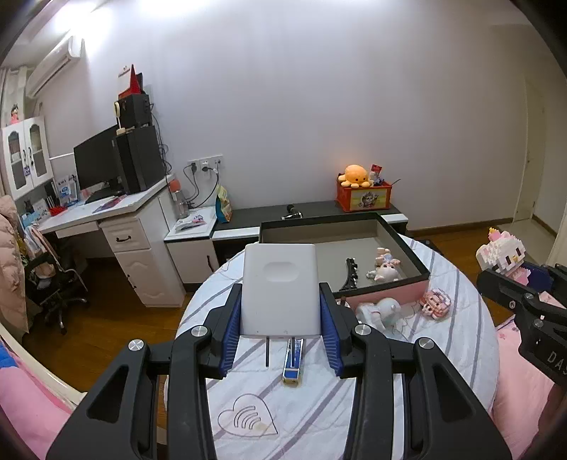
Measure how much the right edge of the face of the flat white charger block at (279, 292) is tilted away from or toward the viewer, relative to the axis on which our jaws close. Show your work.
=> Normal (right, down, forward): [-0.02, -0.51, -0.86]
Line between the fingertips: [1.00, 0.01, 0.04]
Result: 3 degrees toward
